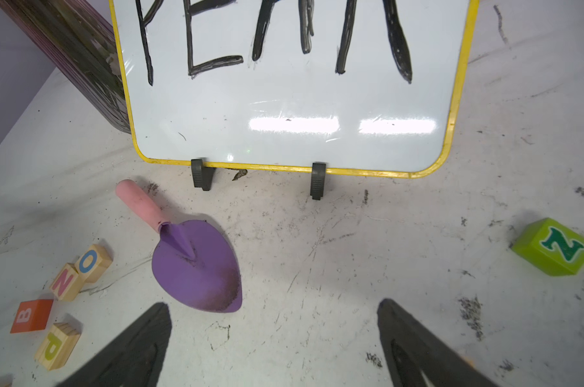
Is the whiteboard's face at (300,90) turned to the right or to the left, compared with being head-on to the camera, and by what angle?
Left by 12°.
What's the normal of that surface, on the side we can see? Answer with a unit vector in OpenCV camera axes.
x=-0.24, y=0.24, z=-0.94
